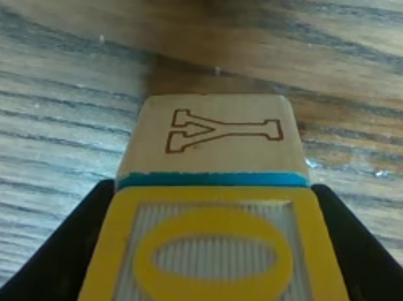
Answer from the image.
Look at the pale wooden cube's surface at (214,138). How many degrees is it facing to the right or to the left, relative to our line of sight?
1 degree right
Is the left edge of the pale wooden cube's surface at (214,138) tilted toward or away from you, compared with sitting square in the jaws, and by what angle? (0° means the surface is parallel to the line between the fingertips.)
1 degree toward
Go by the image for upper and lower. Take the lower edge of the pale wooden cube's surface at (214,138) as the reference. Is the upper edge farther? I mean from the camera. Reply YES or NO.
YES
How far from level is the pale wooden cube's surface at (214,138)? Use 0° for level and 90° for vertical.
87 degrees
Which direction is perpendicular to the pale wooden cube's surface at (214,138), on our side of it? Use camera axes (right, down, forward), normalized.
x=0.00, y=-0.85, z=-0.52
